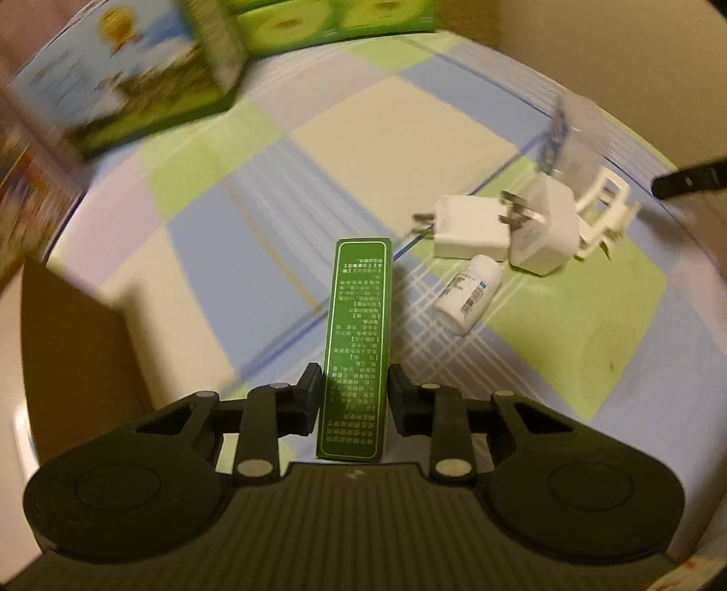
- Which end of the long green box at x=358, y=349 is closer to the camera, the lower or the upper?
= the lower end
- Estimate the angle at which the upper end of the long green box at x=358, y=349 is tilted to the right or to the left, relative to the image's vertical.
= to the right by 3°
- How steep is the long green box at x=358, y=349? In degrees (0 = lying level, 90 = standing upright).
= 2°
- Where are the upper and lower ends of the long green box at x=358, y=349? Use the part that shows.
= x=364, y=236 and x=350, y=461
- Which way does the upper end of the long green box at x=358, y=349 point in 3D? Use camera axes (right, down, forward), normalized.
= (0.05, -0.91, 0.41)
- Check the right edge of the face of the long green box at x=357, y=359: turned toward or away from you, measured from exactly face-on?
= toward me
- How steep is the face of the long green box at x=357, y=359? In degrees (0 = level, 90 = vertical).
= 4°
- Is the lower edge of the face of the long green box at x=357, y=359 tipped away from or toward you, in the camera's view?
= toward me
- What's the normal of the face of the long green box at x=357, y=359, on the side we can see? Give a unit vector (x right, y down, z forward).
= (-0.17, -0.41, -0.90)
